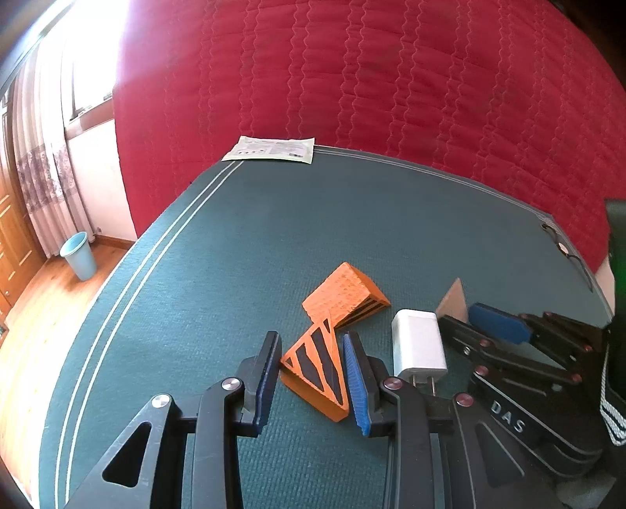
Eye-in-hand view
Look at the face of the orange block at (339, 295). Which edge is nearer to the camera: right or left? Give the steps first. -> Normal (right, down, forward): [-0.55, -0.37, -0.75]
Result: right
